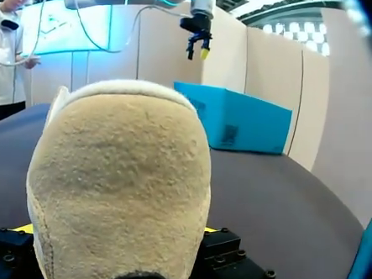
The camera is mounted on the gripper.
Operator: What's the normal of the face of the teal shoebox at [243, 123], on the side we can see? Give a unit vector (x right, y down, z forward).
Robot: [0.36, 0.34, -0.87]
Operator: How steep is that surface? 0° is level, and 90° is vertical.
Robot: 90 degrees
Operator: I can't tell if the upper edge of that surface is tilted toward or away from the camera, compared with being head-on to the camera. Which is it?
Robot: toward the camera
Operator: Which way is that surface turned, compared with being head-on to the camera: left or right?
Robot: right
